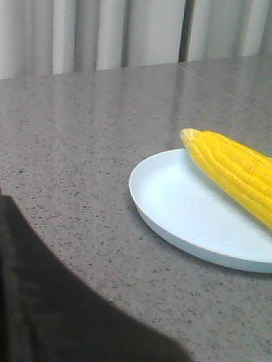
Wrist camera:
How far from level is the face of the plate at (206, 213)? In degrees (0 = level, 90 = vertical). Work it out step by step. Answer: Normal (right, down, forward): x=0.10, y=-0.84, z=-0.53
Up: x=0.09, y=-0.85, z=-0.52
Result: 1 degree
